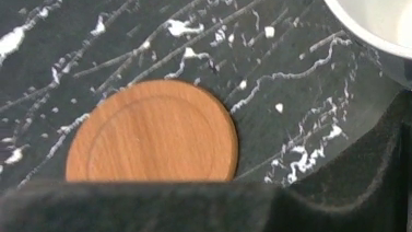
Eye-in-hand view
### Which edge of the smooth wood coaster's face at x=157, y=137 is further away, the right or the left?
left

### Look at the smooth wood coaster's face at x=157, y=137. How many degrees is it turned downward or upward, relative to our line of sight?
5° up

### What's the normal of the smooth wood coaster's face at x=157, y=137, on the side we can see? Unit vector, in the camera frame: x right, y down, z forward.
x=-0.39, y=-0.11, z=-0.91

